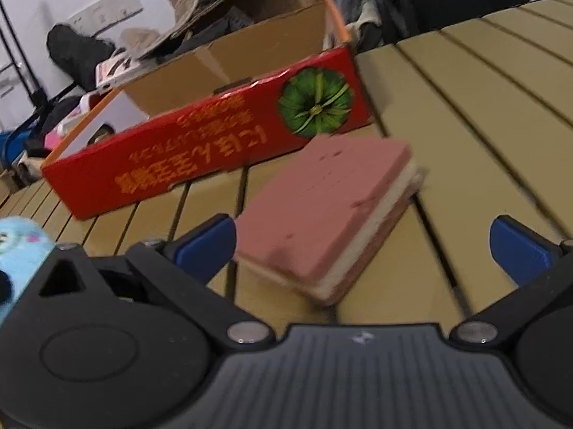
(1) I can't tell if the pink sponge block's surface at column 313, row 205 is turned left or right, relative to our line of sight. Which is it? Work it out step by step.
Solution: Normal (right, down, forward): x=-0.43, y=-0.67, z=-0.60
Result: Left.
